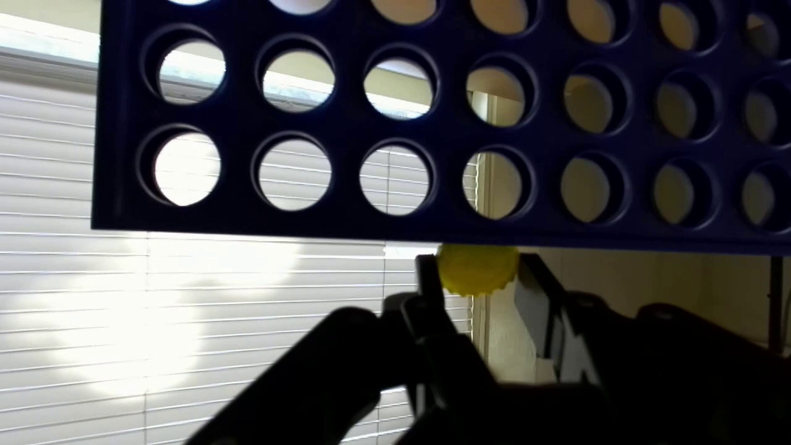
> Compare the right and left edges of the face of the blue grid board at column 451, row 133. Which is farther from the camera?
Right.
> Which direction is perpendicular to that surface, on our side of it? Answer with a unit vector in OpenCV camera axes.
[0.12, -0.02, -0.99]
